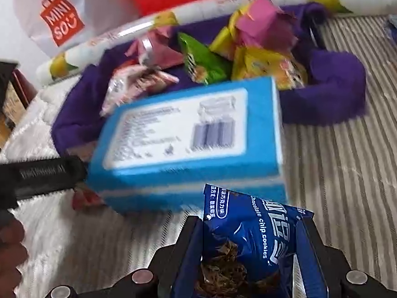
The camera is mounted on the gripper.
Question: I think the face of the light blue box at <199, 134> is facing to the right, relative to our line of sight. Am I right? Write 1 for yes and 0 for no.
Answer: 0

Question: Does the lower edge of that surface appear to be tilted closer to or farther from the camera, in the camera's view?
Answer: closer

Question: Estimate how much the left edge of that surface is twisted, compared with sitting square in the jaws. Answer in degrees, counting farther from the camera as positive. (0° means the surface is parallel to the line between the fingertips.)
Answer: 11

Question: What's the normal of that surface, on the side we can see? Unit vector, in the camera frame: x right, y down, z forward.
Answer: x=-0.34, y=-0.59, z=-0.73

